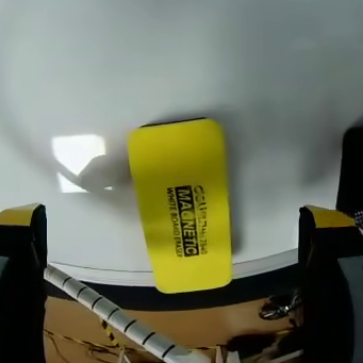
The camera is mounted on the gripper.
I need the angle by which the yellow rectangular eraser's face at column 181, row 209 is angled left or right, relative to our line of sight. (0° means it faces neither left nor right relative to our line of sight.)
Right by 2°
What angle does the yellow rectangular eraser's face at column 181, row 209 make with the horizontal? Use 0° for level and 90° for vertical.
1°
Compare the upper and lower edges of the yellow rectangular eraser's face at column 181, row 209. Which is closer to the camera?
The upper edge
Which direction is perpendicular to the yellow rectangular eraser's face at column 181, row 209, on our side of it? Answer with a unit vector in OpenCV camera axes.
x=0.03, y=0.29, z=-0.96
